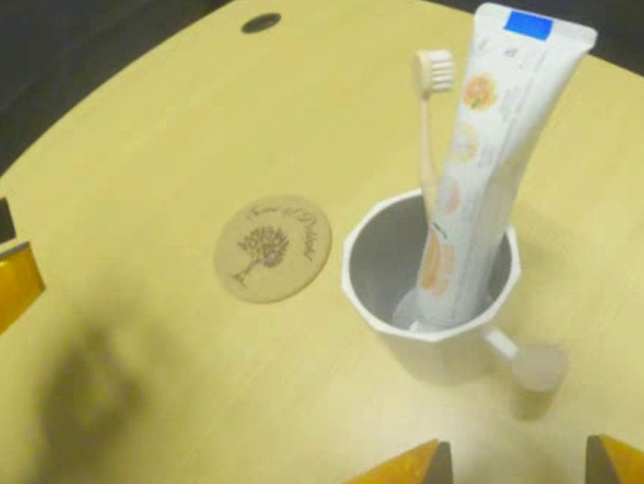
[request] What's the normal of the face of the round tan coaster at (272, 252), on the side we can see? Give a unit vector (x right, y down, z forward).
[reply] [-0.29, -0.58, -0.76]
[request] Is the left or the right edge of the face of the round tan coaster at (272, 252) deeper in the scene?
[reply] the left edge
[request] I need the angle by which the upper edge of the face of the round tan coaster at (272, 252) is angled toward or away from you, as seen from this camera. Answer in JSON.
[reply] {"direction": "away", "degrees": 37}
